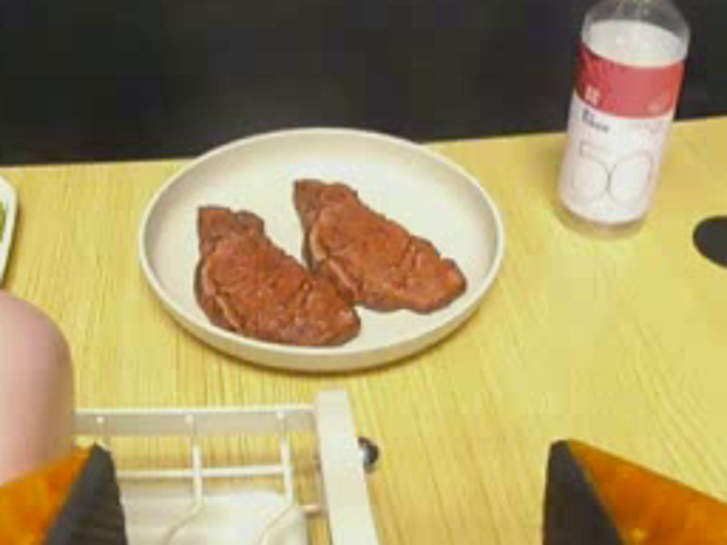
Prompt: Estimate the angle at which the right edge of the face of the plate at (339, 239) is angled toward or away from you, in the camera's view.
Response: Toward by 4 degrees.

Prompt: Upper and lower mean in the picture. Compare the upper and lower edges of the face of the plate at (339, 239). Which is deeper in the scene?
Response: Upper.

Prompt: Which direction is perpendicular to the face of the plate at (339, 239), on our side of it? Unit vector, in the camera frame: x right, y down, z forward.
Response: x=-0.03, y=-0.69, z=-0.72

